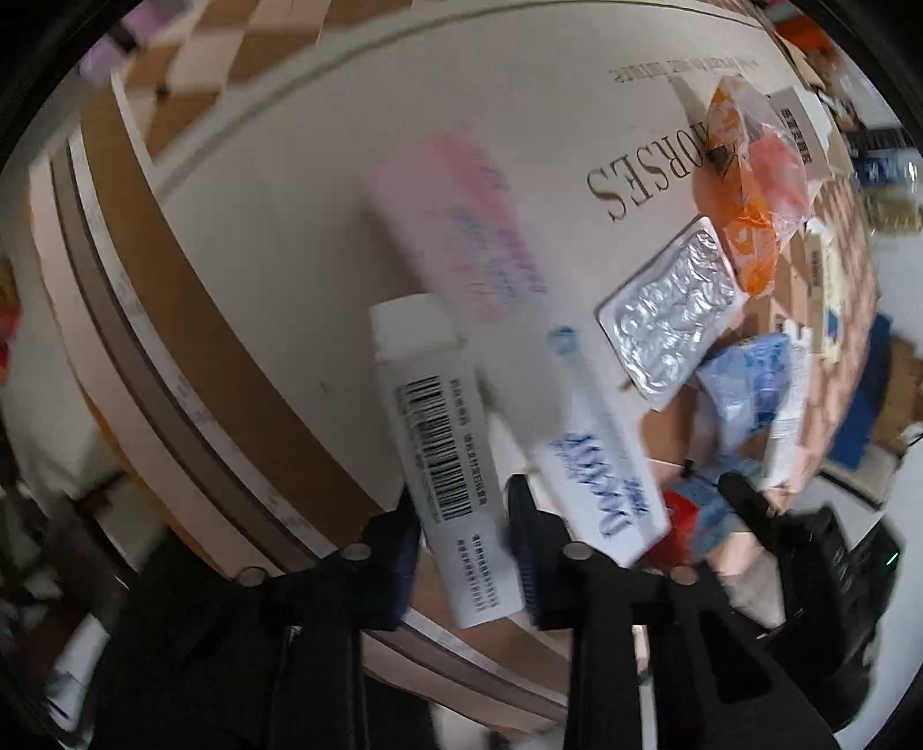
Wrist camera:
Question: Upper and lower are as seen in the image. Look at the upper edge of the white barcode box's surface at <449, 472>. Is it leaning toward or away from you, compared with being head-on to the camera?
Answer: toward me

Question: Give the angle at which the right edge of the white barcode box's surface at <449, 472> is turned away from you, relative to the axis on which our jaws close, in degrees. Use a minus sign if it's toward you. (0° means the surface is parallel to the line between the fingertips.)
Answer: 7

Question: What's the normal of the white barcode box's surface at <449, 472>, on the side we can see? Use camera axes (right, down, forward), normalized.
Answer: (0.14, 0.12, -0.98)

